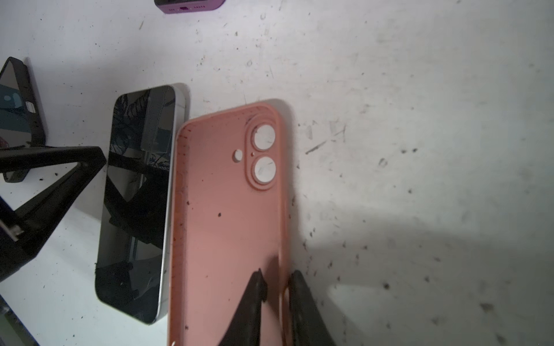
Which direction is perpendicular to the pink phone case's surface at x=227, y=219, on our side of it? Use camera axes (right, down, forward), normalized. x=-0.37, y=-0.08, z=-0.93
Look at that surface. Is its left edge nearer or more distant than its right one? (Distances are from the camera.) More distant.
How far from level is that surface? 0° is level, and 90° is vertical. 1°.
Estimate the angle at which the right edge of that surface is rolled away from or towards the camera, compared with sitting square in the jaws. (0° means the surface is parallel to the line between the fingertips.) 23° towards.
